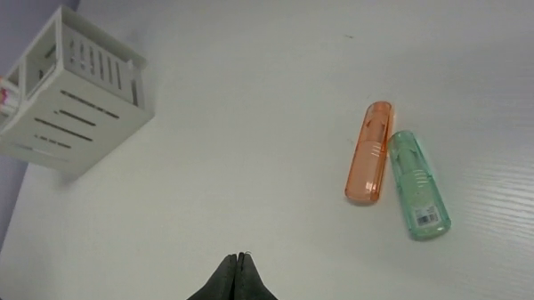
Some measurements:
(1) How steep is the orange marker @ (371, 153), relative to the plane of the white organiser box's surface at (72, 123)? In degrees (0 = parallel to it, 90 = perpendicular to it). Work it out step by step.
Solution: Ends: lower (360, 203); upper (382, 101)
Axis, upper to lower (right, down, forward): x=-0.23, y=0.93, z=-0.27
Other normal: x=0.23, y=0.81, z=-0.55
Result: 58 deg.
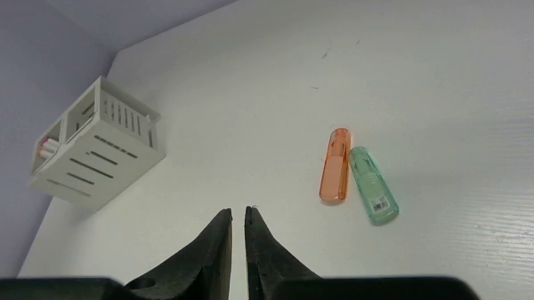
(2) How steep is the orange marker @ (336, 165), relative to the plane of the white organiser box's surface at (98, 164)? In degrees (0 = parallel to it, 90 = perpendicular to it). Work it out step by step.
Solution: Ends: lower (331, 202); upper (341, 128)
Axis, upper to lower (right, down, forward): x=-0.19, y=0.88, z=-0.43
Other normal: x=0.26, y=0.70, z=-0.67
Result: 58 deg.
